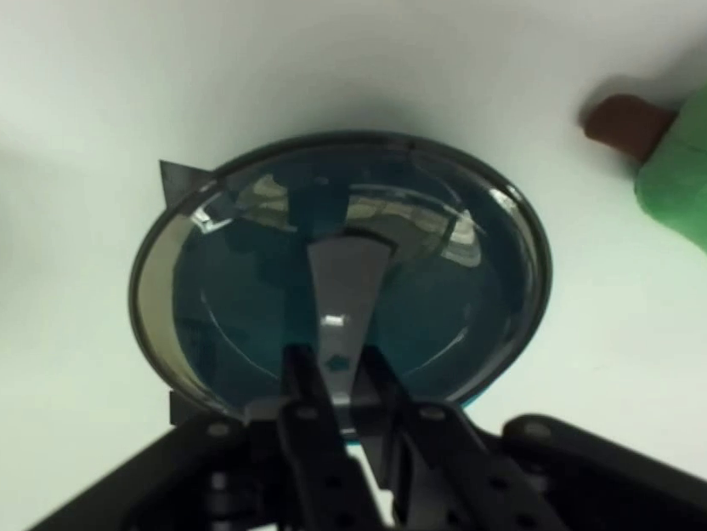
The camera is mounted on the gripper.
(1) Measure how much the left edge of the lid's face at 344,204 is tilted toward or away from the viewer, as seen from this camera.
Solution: toward the viewer by 5 deg
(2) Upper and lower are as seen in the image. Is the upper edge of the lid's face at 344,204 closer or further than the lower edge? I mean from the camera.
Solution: closer
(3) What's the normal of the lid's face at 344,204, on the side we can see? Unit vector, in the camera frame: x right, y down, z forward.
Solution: x=0.09, y=0.45, z=-0.89
